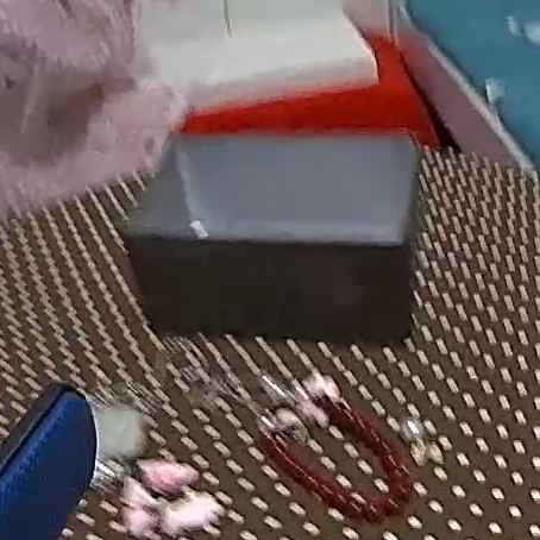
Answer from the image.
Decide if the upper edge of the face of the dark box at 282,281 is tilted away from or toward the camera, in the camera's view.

toward the camera

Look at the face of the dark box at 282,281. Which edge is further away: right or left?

the left edge

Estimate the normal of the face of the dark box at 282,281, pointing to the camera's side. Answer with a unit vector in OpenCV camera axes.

(-0.22, 0.64, -0.74)

